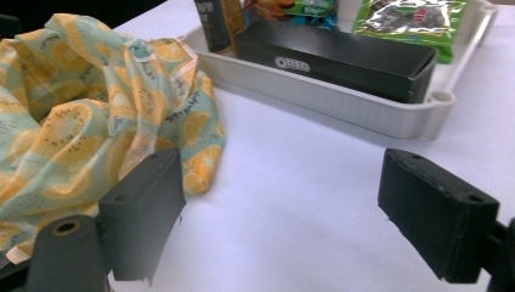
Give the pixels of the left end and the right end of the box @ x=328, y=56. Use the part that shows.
x=236, y=36 and x=432, y=78
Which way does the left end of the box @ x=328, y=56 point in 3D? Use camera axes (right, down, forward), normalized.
(-0.76, -0.37, 0.53)
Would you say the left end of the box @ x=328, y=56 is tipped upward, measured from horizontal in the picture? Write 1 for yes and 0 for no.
1
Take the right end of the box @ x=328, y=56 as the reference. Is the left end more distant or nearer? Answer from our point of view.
more distant
